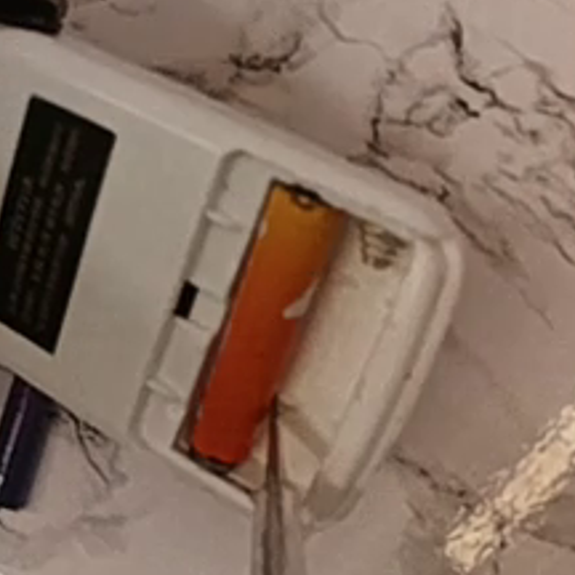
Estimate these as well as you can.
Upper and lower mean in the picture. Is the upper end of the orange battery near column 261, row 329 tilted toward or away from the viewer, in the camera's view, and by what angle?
22° toward
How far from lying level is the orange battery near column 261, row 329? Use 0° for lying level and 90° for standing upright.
33°
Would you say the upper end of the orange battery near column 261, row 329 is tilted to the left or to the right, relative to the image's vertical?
right
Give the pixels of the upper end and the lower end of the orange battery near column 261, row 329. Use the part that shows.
column 314, row 197 and column 208, row 461
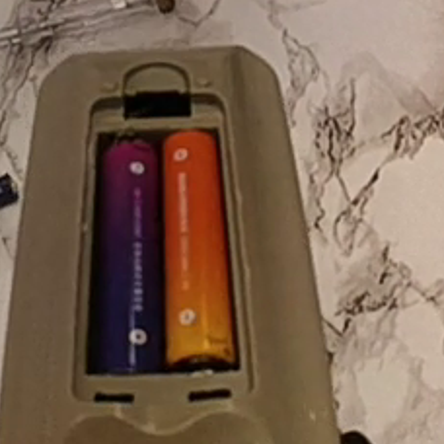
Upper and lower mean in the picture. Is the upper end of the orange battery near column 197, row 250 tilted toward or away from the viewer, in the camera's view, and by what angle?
33° away
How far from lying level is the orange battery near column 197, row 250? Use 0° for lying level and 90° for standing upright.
1°
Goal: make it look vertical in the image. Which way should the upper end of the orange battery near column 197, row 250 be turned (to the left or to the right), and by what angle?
turn it 2° right
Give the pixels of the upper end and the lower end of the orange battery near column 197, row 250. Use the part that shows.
column 192, row 131 and column 201, row 368
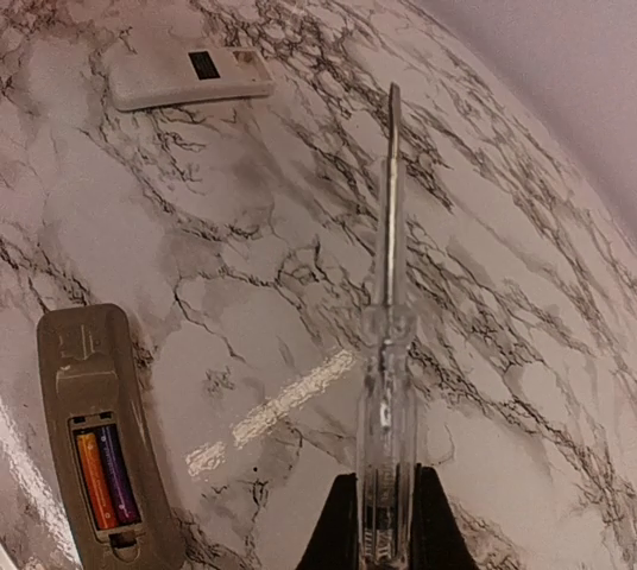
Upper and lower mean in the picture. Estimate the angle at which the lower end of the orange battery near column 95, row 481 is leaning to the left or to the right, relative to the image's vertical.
13° right
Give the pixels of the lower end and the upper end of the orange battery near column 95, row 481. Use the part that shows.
column 108, row 528 and column 85, row 434
